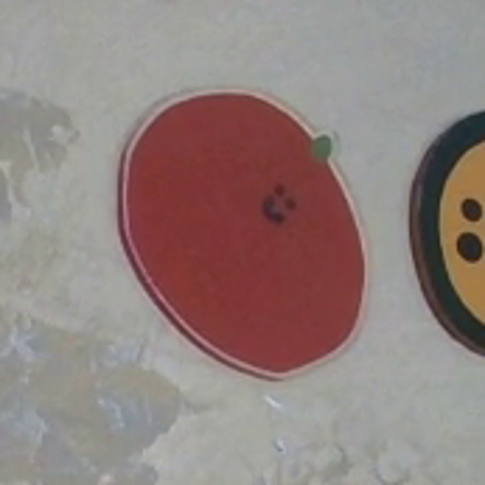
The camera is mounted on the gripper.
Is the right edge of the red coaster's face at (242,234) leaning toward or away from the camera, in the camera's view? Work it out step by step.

Normal (right, down, forward): [0.66, -0.34, -0.67]
Result: Away.

